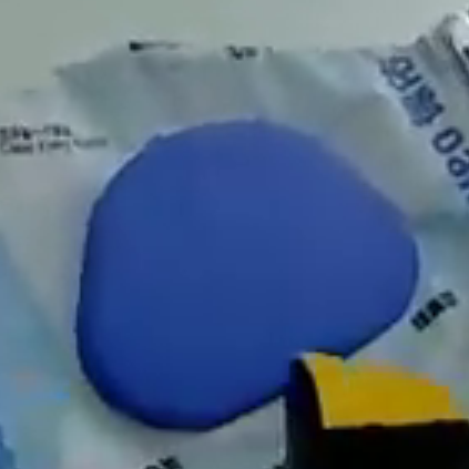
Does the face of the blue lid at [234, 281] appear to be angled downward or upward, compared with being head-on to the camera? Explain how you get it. Normal (right, down, forward): (0.44, -0.31, -0.85)
Result: Up.
